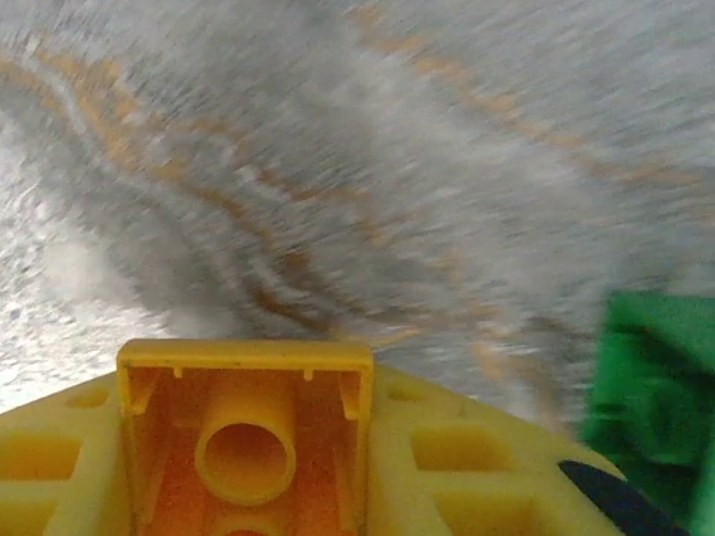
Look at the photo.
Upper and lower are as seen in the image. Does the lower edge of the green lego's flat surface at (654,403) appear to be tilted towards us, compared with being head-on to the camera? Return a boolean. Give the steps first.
Normal (right, down, forward): [-0.96, -0.18, -0.20]
Result: True

